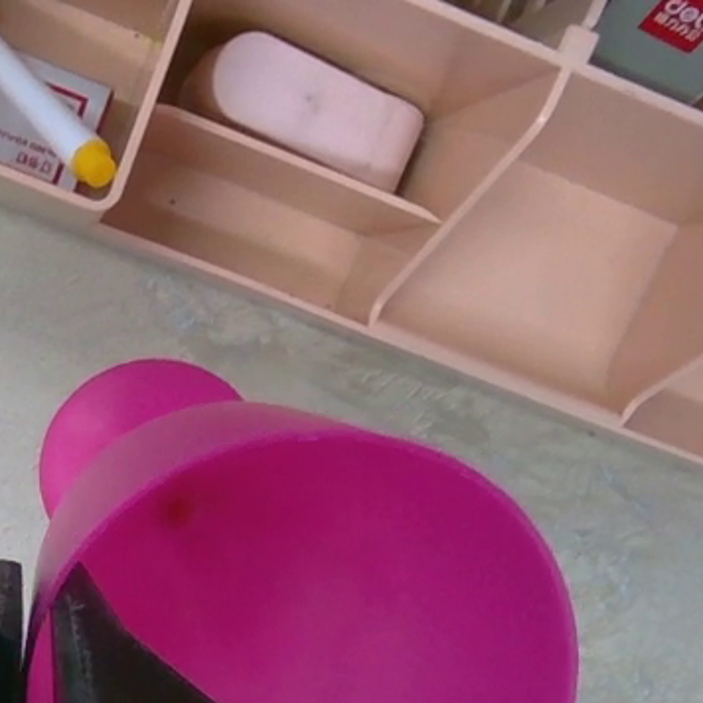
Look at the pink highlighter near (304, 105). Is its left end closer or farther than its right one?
closer
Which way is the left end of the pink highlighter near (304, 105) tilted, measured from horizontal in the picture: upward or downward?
upward
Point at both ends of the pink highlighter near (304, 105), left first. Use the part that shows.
(196, 58) and (414, 153)
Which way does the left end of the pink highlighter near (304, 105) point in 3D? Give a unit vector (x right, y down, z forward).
x=-0.79, y=-0.31, z=-0.53
